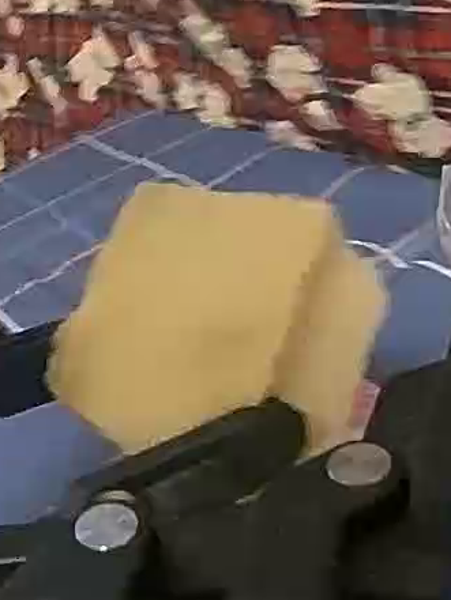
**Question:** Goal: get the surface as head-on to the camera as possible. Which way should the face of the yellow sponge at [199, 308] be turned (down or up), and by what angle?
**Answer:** Turn it down by 31°.

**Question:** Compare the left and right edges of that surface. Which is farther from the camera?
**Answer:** The left edge.

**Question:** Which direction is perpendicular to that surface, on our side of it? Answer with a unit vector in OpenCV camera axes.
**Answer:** [-0.44, -0.46, -0.77]

